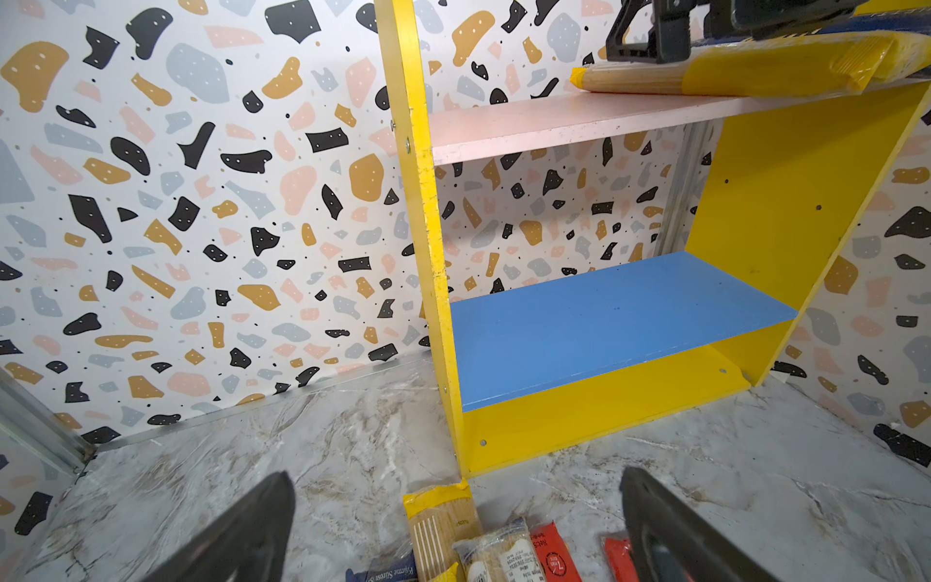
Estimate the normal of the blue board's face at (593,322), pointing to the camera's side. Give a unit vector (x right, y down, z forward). [-0.07, -0.84, -0.55]
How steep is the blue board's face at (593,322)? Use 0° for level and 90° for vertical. 1°
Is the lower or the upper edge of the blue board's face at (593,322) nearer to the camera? the lower edge
